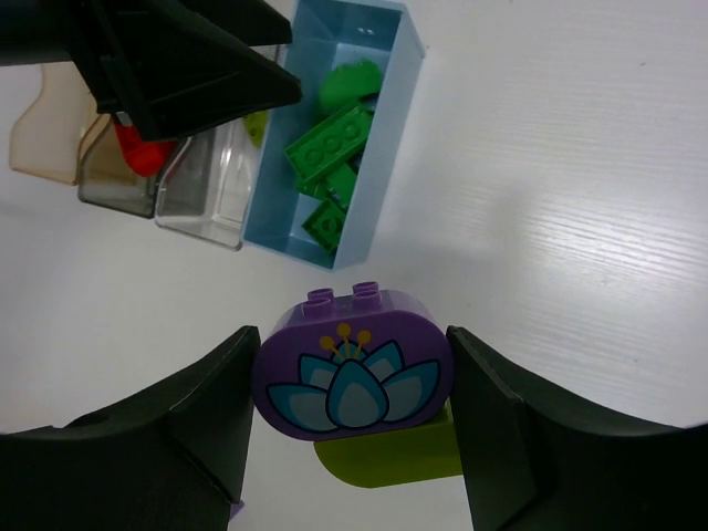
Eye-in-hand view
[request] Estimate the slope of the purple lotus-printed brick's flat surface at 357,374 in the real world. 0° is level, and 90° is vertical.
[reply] 19°.
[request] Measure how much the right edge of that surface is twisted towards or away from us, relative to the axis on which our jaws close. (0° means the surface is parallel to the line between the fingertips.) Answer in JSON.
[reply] {"direction": "away", "degrees": 1}
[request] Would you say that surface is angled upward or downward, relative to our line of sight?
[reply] Down.
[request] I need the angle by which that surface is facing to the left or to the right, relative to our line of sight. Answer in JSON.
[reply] {"direction": "right", "degrees": 1}
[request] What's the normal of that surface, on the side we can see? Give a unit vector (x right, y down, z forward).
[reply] x=0.00, y=0.18, z=-0.98
